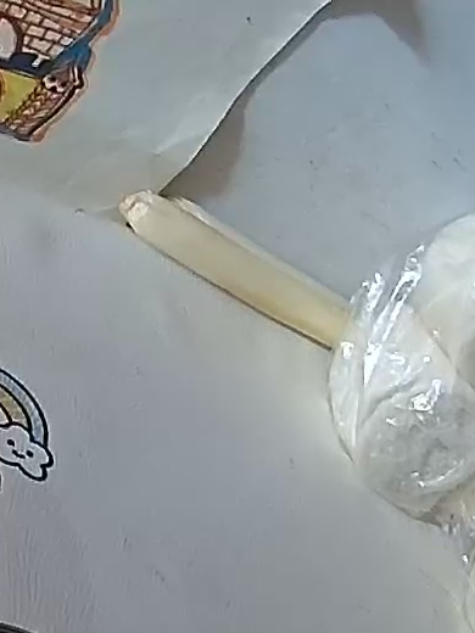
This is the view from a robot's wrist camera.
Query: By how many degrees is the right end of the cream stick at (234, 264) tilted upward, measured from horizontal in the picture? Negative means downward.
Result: -31
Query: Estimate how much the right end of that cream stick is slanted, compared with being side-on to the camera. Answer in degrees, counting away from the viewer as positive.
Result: 25
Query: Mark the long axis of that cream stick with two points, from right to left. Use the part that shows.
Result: (344, 334) and (120, 202)
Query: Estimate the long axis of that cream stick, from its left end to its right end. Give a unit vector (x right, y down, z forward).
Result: (0.79, 0.43, 0.44)
